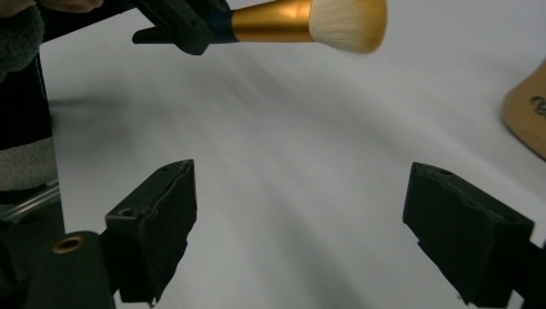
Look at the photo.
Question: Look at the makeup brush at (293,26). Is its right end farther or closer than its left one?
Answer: Closer

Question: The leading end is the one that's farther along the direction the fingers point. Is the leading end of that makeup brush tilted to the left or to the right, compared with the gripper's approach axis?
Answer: Left

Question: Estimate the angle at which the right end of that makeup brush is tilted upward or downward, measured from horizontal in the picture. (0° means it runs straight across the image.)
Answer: Down by 2°

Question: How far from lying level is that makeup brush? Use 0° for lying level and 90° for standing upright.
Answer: 1°

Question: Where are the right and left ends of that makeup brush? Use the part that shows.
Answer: (385,30) and (204,23)

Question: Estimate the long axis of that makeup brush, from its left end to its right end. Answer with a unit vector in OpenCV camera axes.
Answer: x=0.90, y=0.21, z=-0.39

